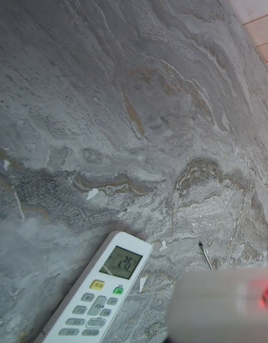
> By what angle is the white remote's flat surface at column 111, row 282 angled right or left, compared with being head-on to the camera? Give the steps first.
Normal (right, down, forward): [0.50, 0.04, -0.87]
Result: 30° right
